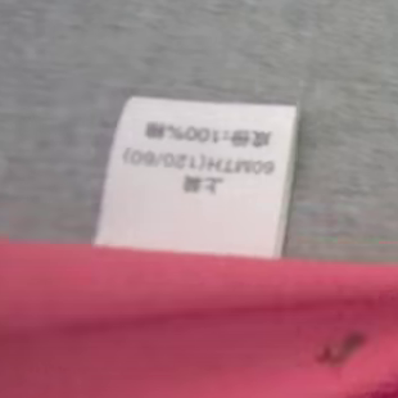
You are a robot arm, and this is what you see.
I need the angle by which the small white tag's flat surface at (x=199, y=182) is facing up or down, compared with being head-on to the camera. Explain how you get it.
Normal (right, down, forward): (-0.33, -0.36, -0.87)
Result: up by 24°
